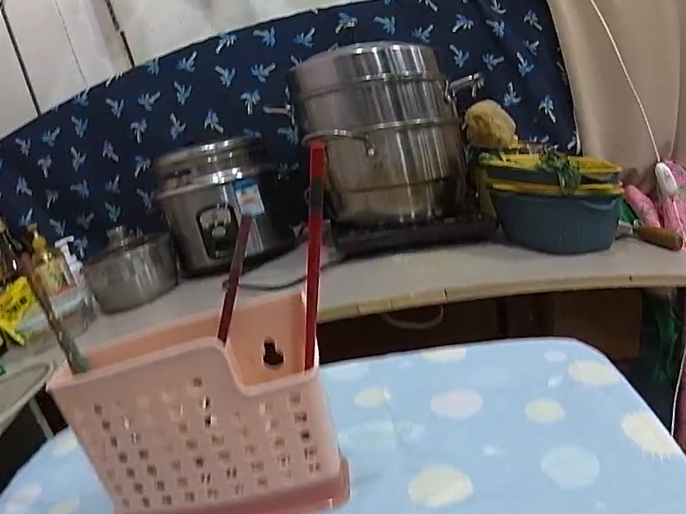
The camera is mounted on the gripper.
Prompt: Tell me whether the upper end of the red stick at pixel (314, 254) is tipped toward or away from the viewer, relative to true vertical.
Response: toward

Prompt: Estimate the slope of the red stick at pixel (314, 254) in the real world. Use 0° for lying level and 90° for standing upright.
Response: 70°

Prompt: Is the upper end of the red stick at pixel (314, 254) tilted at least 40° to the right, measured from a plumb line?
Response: no

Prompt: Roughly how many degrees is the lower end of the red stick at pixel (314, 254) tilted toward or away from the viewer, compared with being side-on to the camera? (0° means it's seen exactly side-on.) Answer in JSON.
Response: {"direction": "away", "degrees": 25}

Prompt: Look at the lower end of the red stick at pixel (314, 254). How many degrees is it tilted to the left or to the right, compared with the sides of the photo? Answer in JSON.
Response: {"direction": "left", "degrees": 3}

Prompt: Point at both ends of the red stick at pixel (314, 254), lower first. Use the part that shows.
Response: (308, 370) and (318, 140)

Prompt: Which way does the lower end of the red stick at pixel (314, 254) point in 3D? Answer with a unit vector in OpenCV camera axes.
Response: x=-0.08, y=0.91, z=0.41

